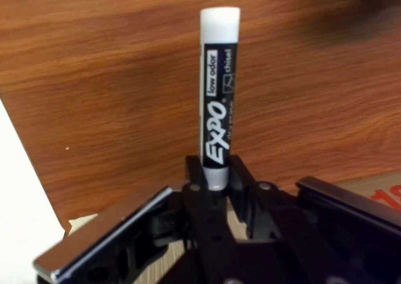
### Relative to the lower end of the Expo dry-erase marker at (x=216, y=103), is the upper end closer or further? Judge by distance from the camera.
Closer

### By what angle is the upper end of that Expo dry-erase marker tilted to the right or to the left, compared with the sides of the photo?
Right by 2 degrees

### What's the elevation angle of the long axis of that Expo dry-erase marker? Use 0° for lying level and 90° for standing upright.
4 degrees

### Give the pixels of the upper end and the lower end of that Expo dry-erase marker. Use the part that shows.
(x=219, y=7) and (x=213, y=191)

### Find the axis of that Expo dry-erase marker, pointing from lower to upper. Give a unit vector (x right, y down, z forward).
x=0.01, y=-0.91, z=-0.42

